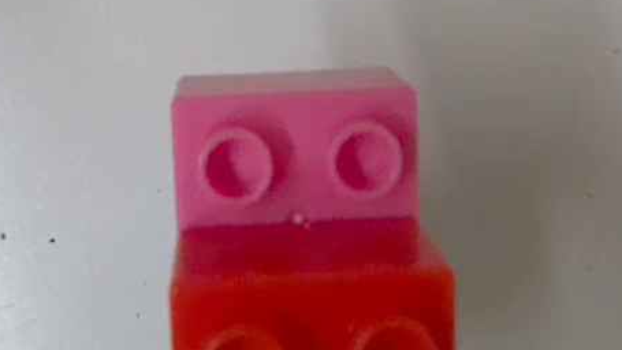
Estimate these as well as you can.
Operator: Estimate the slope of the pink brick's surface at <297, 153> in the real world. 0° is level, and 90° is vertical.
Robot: 7°.
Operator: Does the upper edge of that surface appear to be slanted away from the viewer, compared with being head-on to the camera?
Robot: Nope.
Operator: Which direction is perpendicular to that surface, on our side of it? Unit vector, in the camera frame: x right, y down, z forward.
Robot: [0.01, 0.18, -0.98]
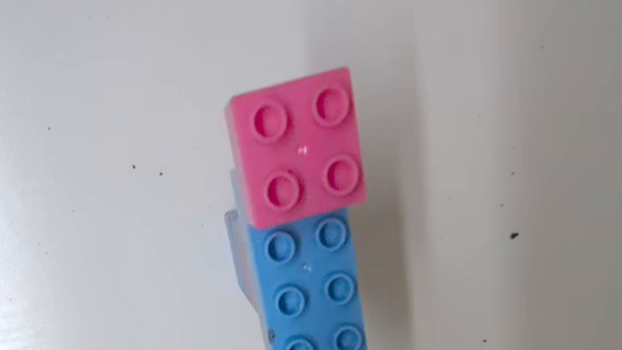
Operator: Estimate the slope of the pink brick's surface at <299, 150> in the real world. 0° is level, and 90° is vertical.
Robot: 3°.
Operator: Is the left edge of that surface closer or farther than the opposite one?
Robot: Closer.
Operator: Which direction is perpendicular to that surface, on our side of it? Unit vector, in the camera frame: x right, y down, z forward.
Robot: [0.26, 0.02, -0.96]
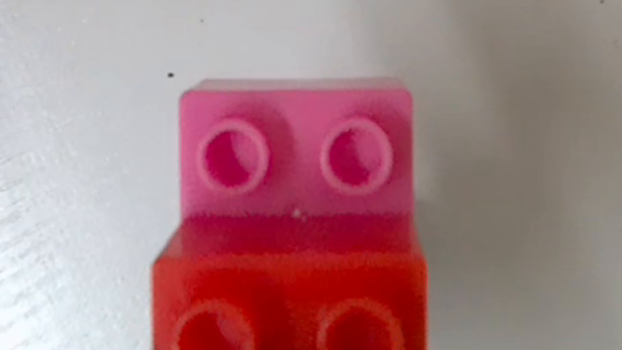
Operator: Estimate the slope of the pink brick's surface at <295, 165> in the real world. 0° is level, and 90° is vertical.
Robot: 5°.
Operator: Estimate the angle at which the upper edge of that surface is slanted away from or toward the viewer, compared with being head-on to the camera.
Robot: 7° toward.
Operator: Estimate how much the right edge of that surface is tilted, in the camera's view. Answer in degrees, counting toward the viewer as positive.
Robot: 6
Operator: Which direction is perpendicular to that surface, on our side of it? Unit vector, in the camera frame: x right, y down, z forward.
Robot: [-0.08, 0.13, -0.99]
